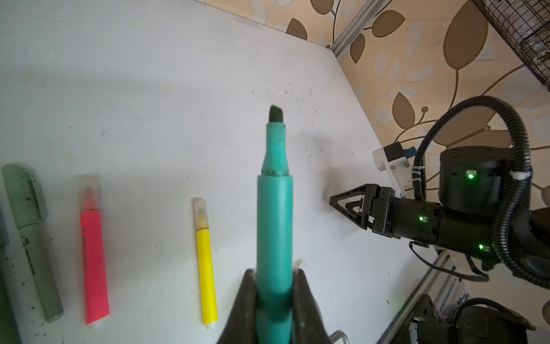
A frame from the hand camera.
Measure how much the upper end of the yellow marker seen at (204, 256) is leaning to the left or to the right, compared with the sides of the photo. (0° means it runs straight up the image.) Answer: 5° to the left
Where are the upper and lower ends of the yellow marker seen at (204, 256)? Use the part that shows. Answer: (199, 197) and (211, 327)
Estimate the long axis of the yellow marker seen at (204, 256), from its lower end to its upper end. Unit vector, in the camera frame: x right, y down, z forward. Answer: x=-0.22, y=-0.91, z=0.34
